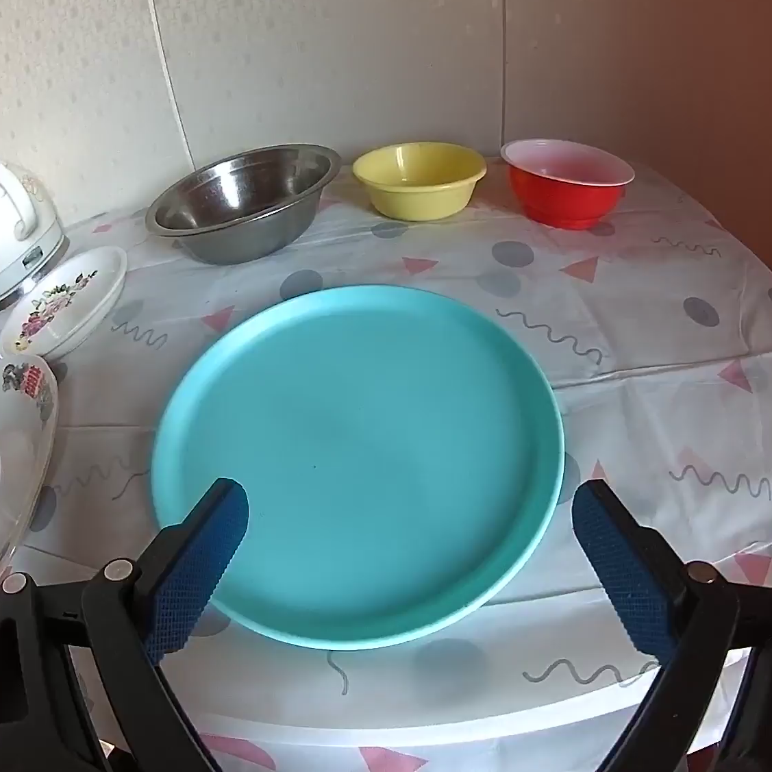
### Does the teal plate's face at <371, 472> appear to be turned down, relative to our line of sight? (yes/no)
no

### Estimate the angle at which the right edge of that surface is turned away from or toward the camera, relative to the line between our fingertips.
3 deg toward the camera

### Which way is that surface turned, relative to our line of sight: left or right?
left

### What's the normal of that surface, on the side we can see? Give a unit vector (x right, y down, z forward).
x=-0.10, y=-0.61, z=-0.78

